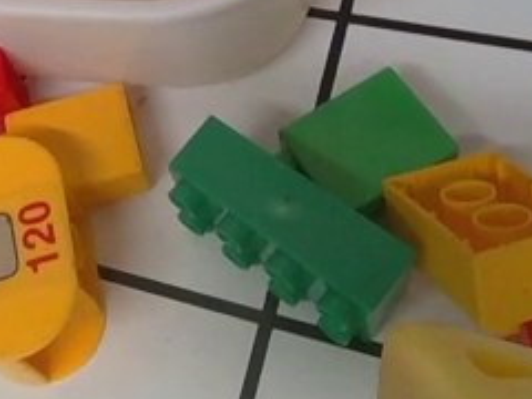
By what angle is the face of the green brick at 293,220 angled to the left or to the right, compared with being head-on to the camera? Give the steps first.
Normal (right, down, forward): [-0.07, -0.35, -0.93]
Result: Left by 3 degrees
